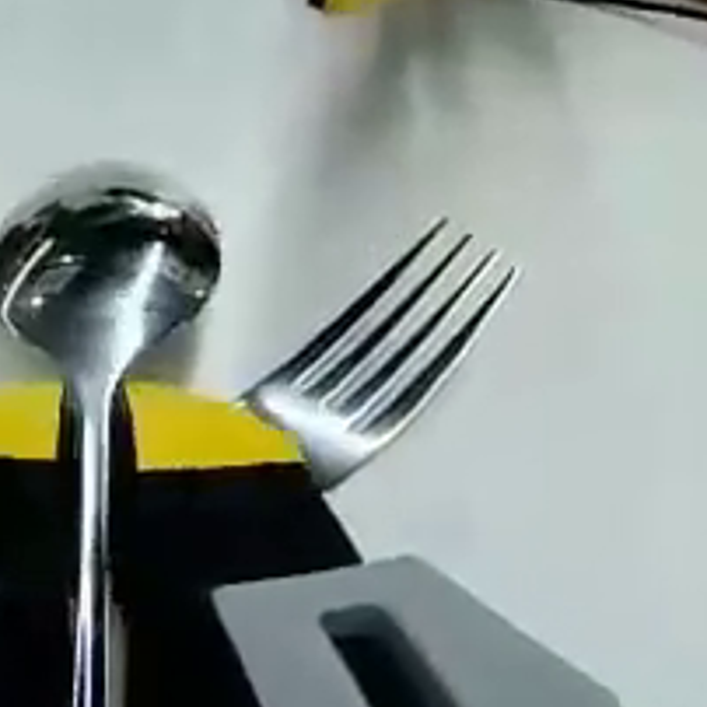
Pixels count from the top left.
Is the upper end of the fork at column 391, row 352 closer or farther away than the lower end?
farther away

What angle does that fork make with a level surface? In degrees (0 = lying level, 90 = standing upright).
2°

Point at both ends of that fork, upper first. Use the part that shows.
column 488, row 242 and column 286, row 454

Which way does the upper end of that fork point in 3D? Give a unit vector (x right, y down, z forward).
x=0.57, y=-0.56, z=0.60

